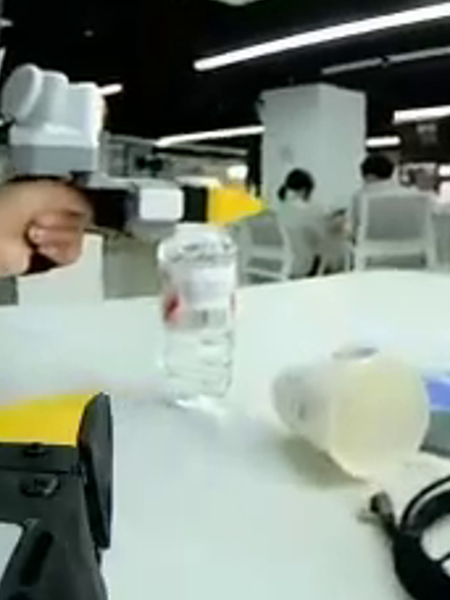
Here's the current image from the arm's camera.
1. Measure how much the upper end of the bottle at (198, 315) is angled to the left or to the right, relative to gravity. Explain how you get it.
Ends: upper (202, 225); lower (195, 404)
Axis, lower to upper (right, down, forward): x=0.05, y=-0.97, z=-0.26
Up: x=0.01, y=-0.98, z=-0.17
Result: 2 degrees to the right
